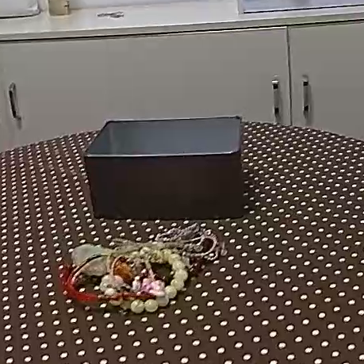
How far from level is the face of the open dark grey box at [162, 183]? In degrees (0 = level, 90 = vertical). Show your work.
Normal (right, down, forward): x=-0.10, y=0.47, z=-0.88
Up: x=-0.09, y=-0.89, z=-0.46
Result: 90°
